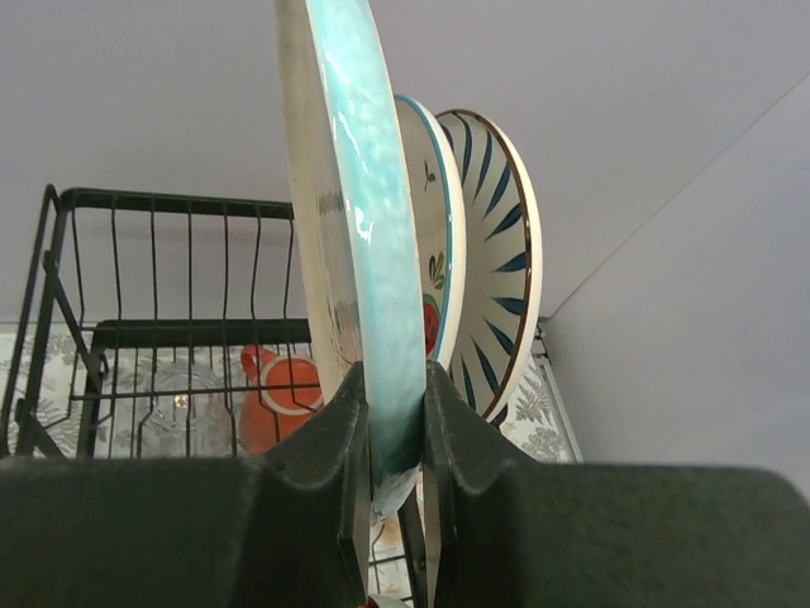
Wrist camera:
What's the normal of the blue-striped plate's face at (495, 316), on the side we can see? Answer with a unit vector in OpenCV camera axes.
x=-0.95, y=-0.09, z=-0.30
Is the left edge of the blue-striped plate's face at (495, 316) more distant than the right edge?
Yes.
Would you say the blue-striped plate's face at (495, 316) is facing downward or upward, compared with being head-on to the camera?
Up.
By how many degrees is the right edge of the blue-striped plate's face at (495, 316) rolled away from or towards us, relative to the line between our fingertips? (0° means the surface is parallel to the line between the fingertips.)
Towards by 72 degrees.
